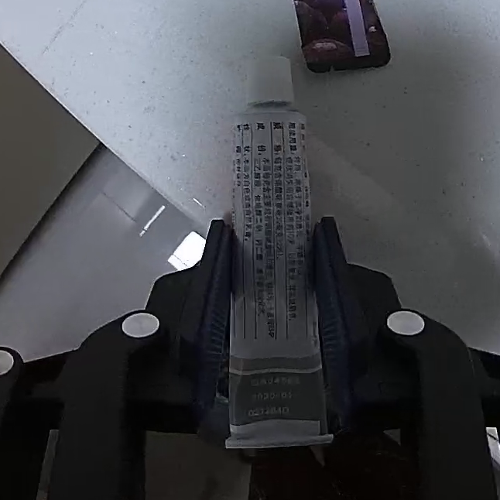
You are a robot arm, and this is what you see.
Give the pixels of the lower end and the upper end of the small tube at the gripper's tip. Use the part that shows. [273, 447] and [270, 57]
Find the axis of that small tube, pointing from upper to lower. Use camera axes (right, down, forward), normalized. x=0.00, y=1.00, z=-0.05
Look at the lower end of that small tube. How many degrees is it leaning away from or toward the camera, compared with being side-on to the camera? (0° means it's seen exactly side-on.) toward by 3 degrees
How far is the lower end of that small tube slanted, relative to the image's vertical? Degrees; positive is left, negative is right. 0
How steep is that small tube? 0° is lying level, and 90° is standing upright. 7 degrees
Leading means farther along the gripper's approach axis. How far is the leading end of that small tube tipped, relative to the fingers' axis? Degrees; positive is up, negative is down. 57
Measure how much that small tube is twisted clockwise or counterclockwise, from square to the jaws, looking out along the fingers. counterclockwise by 1 degree
